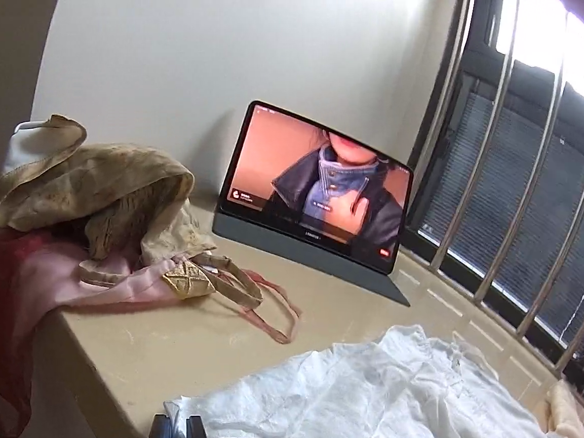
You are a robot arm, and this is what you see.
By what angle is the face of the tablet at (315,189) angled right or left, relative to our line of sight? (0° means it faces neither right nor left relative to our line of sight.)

right by 19 deg

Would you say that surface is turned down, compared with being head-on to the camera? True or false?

false

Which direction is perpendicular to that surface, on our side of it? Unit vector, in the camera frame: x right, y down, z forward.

x=0.25, y=-0.12, z=-0.96

